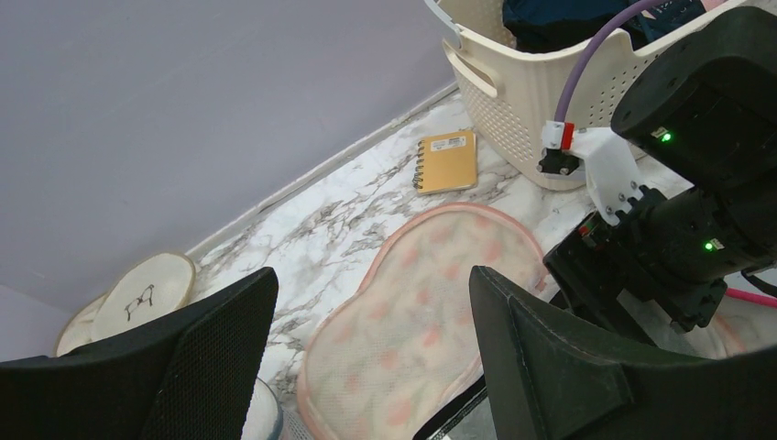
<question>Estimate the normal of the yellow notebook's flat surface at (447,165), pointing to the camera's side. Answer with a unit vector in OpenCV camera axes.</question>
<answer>x=-0.31, y=-0.57, z=-0.76</answer>
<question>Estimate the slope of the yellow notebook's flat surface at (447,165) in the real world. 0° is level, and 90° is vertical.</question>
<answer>3 degrees</answer>
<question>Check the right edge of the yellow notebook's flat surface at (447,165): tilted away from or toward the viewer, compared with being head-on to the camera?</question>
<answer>toward the viewer</answer>
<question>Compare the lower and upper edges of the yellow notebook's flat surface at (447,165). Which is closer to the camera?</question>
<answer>the lower edge</answer>
